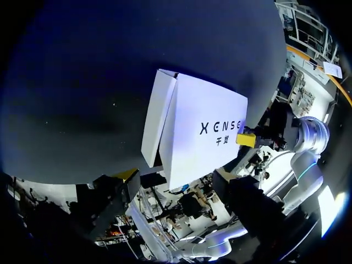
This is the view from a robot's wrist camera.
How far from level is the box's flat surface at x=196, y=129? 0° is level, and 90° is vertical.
22 degrees.
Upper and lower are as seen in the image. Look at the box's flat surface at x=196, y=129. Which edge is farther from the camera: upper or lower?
Lower.
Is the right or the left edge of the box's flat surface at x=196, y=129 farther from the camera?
Right.
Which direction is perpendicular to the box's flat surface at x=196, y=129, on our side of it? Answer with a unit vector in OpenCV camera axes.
x=0.58, y=0.27, z=-0.77
